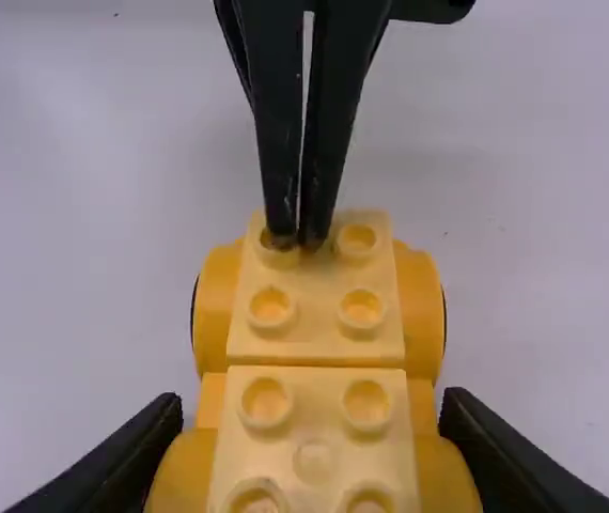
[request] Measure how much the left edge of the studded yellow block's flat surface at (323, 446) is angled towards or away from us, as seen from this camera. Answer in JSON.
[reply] {"direction": "none", "degrees": 0}
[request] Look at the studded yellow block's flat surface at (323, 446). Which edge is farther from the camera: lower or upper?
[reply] the upper edge
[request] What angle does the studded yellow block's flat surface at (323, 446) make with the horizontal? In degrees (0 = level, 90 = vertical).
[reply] 2°
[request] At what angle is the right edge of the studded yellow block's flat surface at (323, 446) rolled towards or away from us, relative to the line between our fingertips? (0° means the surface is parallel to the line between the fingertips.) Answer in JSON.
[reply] {"direction": "none", "degrees": 0}
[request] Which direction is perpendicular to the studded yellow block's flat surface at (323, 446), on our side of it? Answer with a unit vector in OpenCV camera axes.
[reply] (-0.03, -0.60, -0.80)
